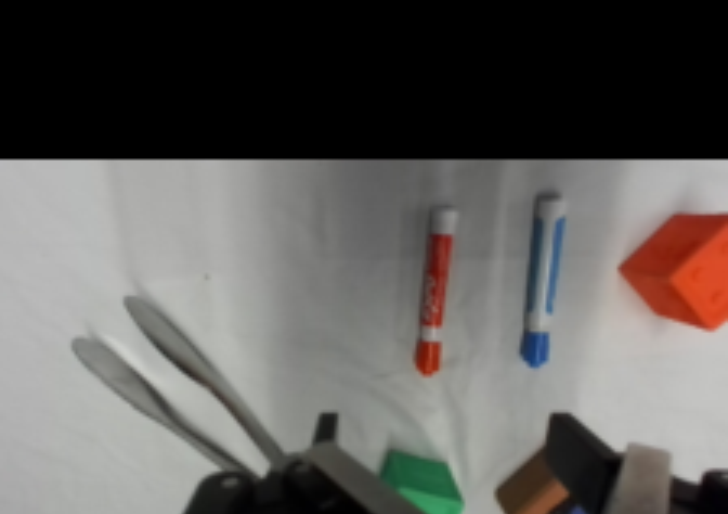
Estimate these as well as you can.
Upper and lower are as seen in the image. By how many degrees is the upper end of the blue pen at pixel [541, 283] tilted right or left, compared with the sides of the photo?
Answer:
right by 7°
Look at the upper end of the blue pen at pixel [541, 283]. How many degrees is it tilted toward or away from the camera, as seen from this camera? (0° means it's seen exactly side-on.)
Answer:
toward by 7°
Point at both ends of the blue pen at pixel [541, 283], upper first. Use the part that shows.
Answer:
[552, 192] and [531, 366]
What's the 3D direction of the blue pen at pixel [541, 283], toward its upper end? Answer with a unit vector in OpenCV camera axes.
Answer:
[-0.02, -1.00, -0.05]
